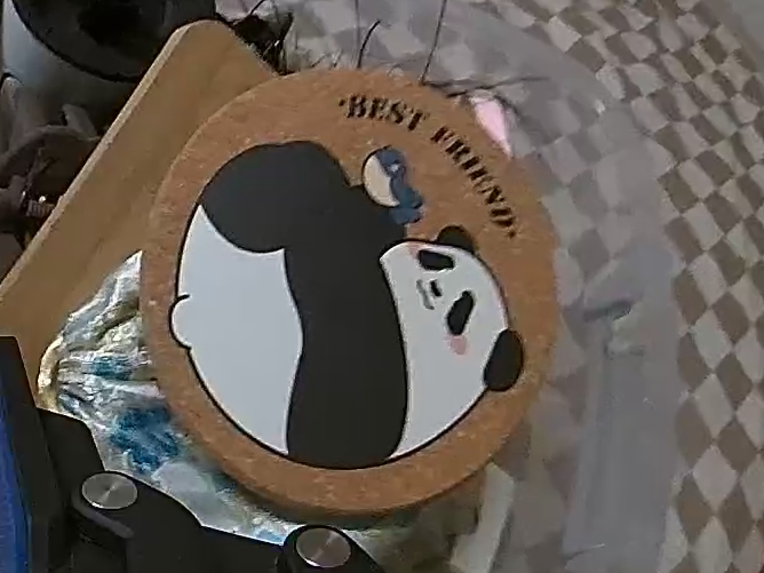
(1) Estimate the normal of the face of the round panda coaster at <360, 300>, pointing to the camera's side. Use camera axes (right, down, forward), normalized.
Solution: (0.31, -0.26, -0.92)
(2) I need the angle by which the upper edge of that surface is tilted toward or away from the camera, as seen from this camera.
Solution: 14° away.
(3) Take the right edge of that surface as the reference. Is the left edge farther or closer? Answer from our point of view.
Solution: Closer.
